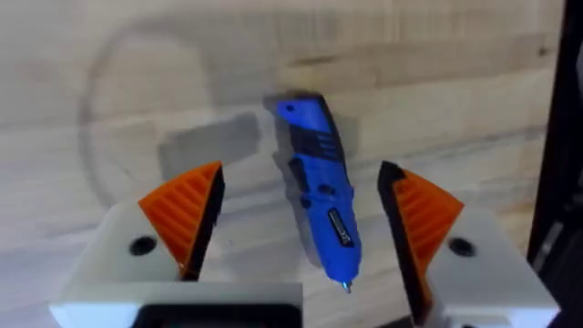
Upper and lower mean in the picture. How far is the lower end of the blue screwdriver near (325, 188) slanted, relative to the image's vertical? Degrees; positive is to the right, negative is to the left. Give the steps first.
Ends: lower (350, 291); upper (302, 92)
Result: 14
